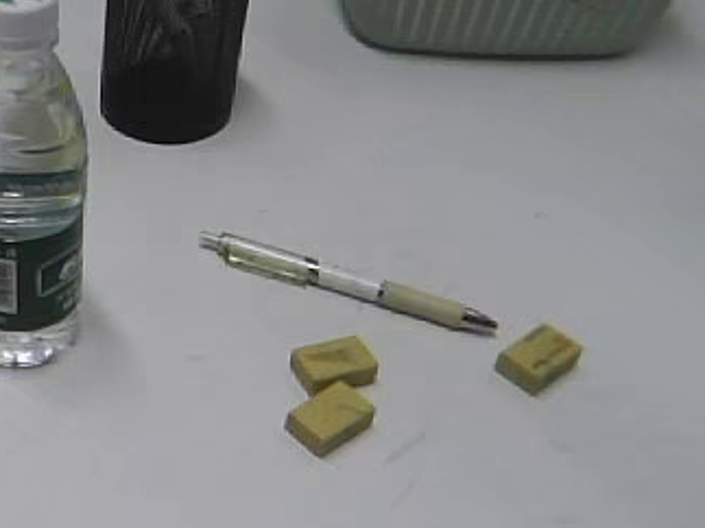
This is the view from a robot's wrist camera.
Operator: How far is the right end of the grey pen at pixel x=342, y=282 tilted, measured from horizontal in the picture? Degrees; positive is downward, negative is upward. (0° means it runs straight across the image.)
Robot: 16
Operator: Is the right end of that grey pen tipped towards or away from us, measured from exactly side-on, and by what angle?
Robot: 6 deg towards us
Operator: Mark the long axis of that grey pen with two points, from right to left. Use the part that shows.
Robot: x=497, y=327 and x=199, y=240
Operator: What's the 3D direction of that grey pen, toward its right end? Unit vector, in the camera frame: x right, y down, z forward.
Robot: (0.95, 0.30, -0.10)
